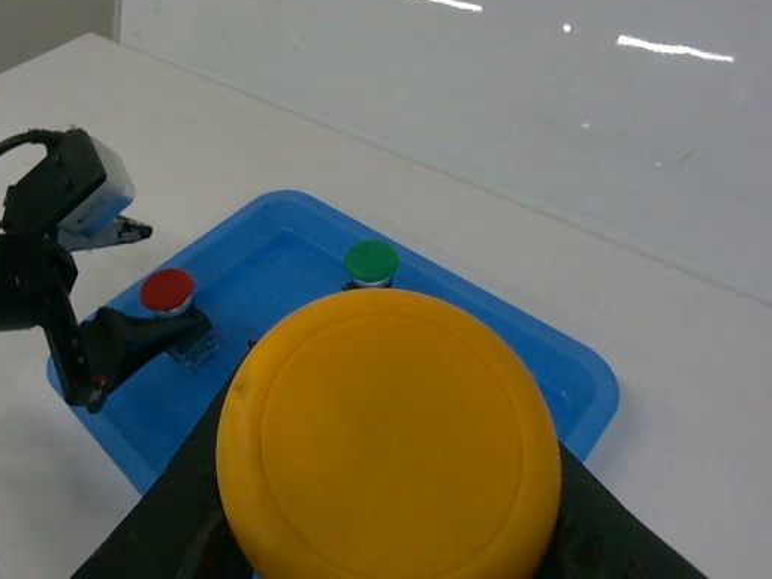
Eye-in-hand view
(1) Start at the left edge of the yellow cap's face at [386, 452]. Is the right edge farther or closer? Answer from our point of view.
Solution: farther
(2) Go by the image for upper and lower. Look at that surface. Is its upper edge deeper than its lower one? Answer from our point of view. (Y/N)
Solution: Y
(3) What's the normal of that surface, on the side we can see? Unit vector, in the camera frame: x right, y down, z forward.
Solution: x=0.15, y=-0.41, z=-0.90
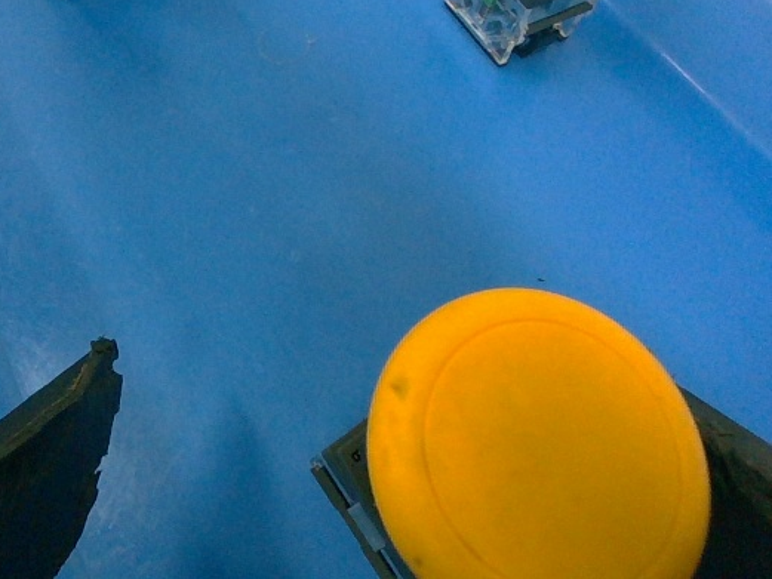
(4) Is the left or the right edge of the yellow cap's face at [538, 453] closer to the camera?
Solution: the left edge
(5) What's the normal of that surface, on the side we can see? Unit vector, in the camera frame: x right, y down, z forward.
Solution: x=0.20, y=-0.33, z=-0.92
